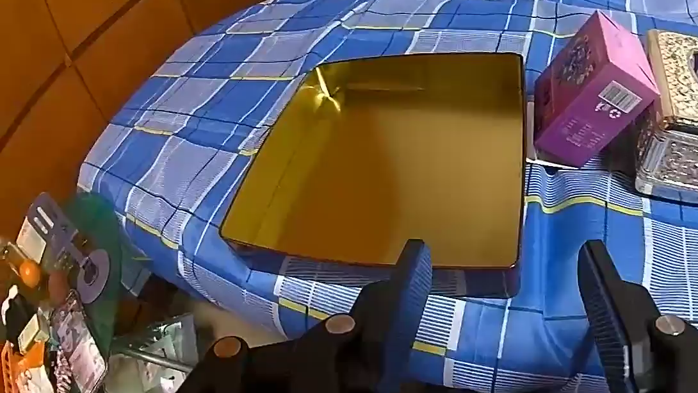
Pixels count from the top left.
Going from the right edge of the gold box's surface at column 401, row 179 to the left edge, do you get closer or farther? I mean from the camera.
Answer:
Farther.
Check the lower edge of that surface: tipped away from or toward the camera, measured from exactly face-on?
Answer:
Toward the camera.
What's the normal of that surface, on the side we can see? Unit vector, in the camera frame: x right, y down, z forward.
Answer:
[-0.33, -0.60, -0.73]
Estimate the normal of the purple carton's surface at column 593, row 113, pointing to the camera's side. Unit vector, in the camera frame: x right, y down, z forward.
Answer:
[-0.37, 0.77, -0.53]
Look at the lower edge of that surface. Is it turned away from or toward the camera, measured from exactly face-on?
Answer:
Away from the camera.
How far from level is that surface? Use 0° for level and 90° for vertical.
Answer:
87°.
